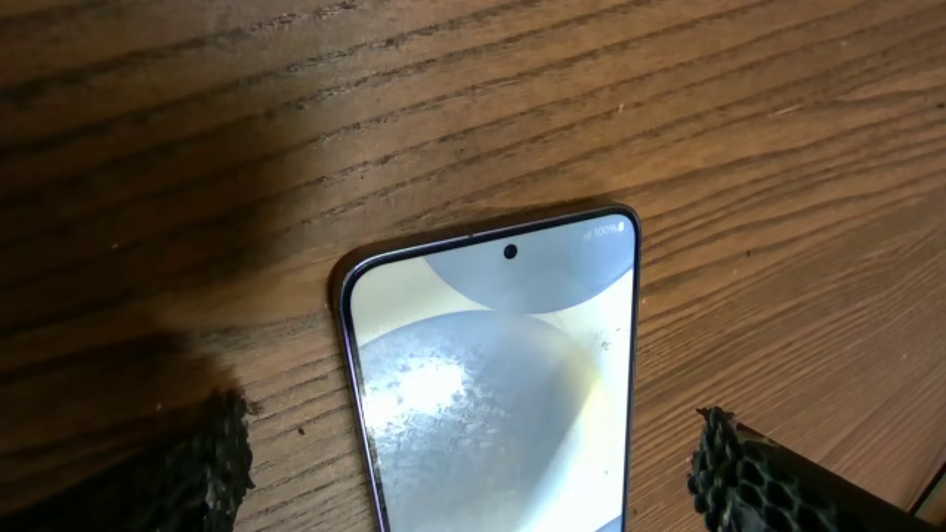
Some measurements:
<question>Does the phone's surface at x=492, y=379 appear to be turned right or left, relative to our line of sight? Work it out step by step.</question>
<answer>Normal (right, down, forward): [0.42, 0.30, -0.86]
Result: right</answer>
